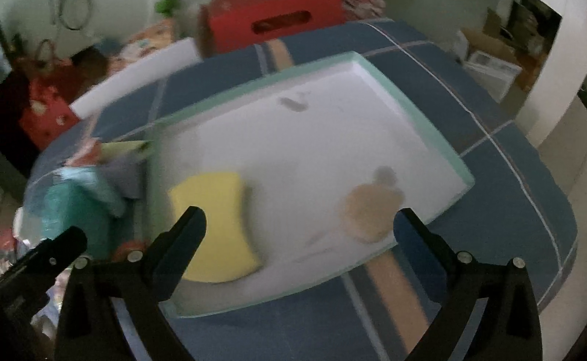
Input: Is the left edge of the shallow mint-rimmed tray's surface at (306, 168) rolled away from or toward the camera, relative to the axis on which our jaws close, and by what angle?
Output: 6 degrees away from the camera
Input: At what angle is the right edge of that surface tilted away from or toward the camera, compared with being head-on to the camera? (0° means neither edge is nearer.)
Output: 5 degrees toward the camera
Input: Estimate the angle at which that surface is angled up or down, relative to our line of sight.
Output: 29 degrees up
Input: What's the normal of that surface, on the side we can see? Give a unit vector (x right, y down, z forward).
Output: (-0.12, -0.44, -0.89)
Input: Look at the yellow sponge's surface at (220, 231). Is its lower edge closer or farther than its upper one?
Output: Closer
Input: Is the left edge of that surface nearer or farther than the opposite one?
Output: Farther
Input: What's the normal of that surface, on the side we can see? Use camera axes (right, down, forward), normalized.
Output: (-0.10, -0.42, -0.90)
